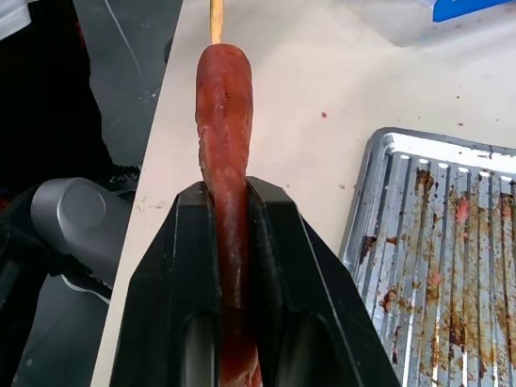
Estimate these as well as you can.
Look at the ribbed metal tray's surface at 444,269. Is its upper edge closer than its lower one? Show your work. Normal (right, down, forward): x=-0.02, y=-0.52, z=-0.85
Result: no
